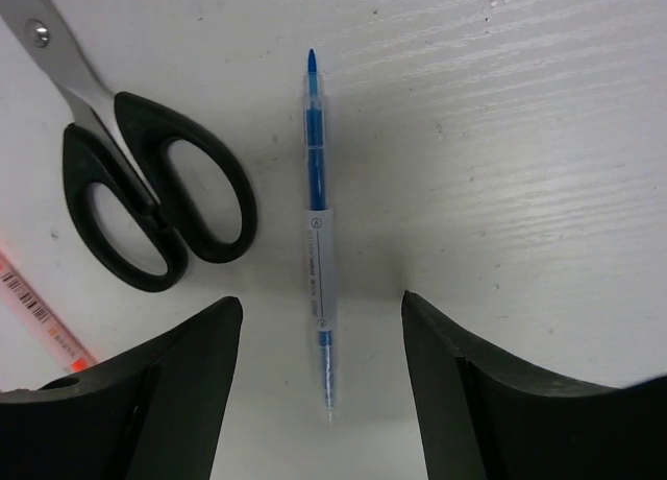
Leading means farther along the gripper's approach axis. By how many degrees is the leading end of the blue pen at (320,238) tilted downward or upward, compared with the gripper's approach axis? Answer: 68 degrees upward
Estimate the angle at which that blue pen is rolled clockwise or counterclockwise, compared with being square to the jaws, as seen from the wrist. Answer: 1 degree counterclockwise
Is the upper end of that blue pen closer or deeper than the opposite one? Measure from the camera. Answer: closer
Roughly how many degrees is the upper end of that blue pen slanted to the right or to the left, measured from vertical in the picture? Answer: 3 degrees to the left
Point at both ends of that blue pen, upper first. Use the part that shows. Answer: (311,50) and (329,422)
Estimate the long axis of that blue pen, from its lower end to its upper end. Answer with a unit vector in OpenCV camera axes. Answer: [-0.03, -0.89, -0.45]
